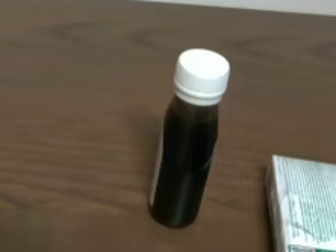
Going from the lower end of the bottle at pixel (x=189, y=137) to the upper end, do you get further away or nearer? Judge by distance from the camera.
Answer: Nearer
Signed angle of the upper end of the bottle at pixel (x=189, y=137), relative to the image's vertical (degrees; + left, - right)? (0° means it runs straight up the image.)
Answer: -13
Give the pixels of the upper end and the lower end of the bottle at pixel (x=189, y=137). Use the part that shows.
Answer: (x=209, y=50) and (x=168, y=226)
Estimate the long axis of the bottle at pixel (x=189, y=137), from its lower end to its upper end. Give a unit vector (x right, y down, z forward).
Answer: [0.18, -0.84, -0.50]
